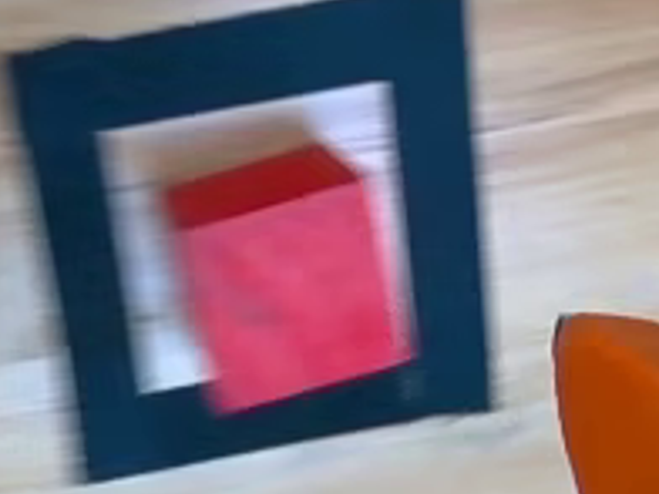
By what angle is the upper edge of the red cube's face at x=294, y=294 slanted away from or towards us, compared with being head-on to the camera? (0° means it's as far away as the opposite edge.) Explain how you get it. Normal (right, down, forward): x=0.18, y=0.25, z=-0.95
Result: 17° towards us
